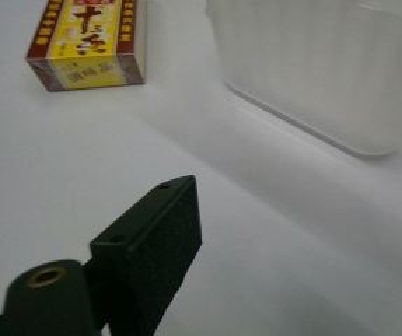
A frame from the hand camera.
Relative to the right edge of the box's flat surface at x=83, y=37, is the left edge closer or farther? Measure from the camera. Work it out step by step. Normal (right, down, forward): [-0.15, -0.58, -0.80]
Result: farther
